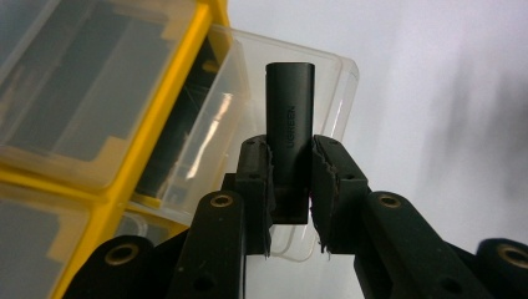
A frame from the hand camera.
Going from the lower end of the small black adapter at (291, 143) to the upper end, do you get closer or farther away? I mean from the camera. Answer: closer
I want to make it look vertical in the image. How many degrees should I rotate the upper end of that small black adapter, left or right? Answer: turn it right by 2°
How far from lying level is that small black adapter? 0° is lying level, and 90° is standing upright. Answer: 35°
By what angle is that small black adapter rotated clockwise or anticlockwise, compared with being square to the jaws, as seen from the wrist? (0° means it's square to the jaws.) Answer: anticlockwise by 4°
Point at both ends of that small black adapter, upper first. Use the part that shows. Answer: (287, 62) and (294, 224)
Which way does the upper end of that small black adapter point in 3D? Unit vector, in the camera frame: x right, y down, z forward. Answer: x=-0.07, y=-0.96, z=-0.27
